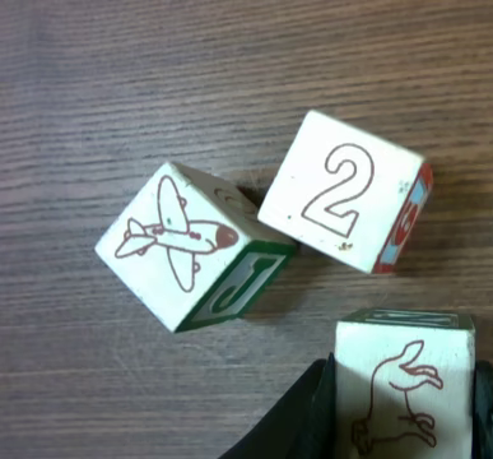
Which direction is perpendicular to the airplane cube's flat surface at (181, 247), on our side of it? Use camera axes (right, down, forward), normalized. x=-0.48, y=-0.10, z=-0.87
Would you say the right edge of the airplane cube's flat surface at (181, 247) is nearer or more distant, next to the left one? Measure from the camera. nearer
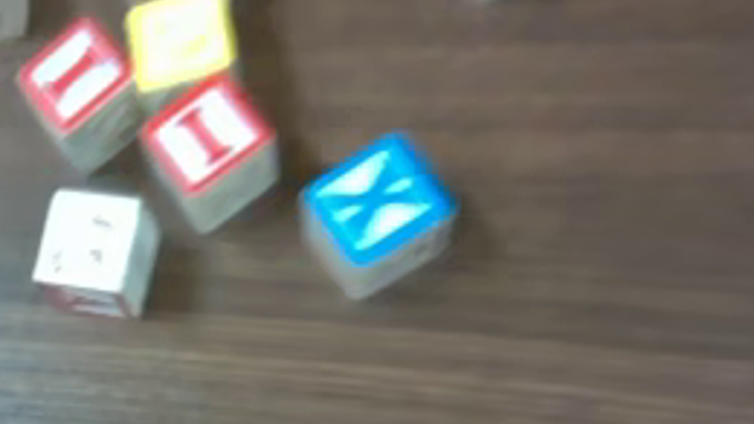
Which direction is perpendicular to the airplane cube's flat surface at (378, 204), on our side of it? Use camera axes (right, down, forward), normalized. x=0.01, y=-0.39, z=-0.92
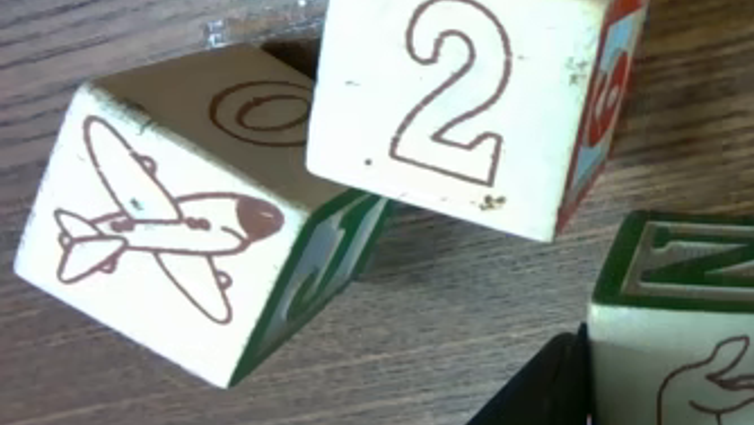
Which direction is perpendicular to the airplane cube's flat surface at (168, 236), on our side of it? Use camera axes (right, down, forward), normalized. x=-0.47, y=0.37, z=-0.80
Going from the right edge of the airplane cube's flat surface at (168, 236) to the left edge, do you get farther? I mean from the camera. yes
